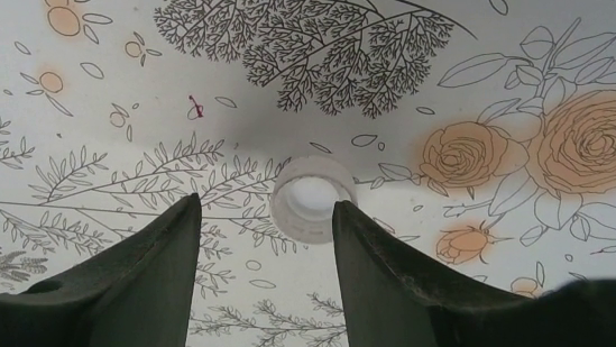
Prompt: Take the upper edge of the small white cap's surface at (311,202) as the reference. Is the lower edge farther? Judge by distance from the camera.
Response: Yep.

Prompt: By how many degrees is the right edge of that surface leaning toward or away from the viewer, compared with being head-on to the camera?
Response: 4° toward.

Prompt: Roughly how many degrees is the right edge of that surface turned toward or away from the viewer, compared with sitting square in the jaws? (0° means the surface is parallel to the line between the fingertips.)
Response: 7° toward.

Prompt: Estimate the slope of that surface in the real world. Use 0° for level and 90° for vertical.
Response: 2°.

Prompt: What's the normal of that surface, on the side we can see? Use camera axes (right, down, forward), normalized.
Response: x=-0.06, y=0.57, z=-0.82

